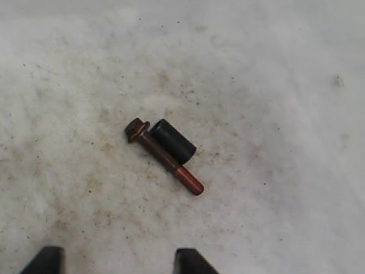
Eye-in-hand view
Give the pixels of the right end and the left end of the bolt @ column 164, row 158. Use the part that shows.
column 201, row 193 and column 129, row 124
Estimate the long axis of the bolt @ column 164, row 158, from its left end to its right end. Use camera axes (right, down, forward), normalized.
x=0.66, y=0.67, z=0.32
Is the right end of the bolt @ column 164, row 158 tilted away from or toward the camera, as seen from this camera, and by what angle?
20 degrees away
